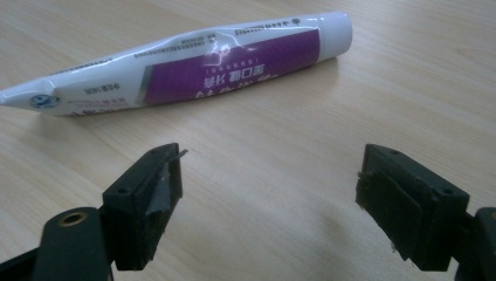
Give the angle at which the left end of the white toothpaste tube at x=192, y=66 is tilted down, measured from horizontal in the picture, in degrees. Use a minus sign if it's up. 13
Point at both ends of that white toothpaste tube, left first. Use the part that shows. x=4, y=110 and x=351, y=29
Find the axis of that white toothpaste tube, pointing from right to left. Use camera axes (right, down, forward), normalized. x=-0.95, y=0.28, z=-0.16
